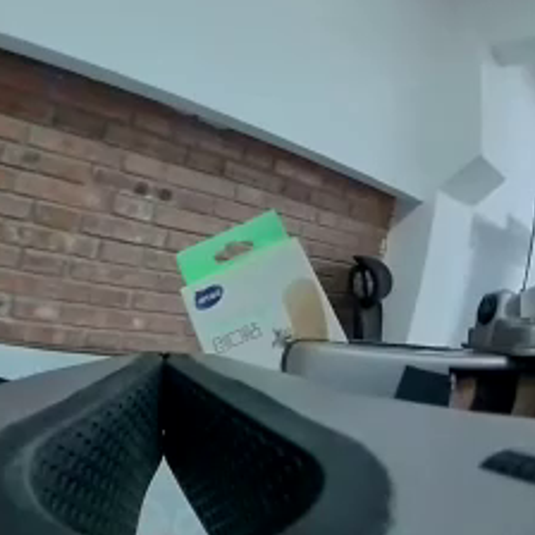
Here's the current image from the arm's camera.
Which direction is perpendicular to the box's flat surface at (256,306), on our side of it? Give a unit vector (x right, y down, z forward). (0.03, -0.17, -0.99)
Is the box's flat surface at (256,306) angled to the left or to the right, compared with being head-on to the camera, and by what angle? 0 degrees
